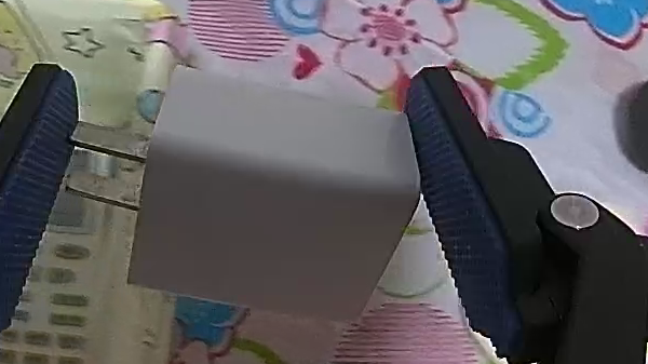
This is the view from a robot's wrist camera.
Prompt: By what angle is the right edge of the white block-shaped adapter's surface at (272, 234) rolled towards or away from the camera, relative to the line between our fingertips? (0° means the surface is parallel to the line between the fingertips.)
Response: 6° towards the camera

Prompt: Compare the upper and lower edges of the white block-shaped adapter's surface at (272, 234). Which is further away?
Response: the lower edge

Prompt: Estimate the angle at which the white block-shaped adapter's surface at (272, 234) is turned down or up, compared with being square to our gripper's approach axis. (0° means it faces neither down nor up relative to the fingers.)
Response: 5° down

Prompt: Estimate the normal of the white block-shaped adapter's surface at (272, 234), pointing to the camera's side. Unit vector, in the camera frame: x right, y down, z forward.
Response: [0.00, 0.68, -0.74]

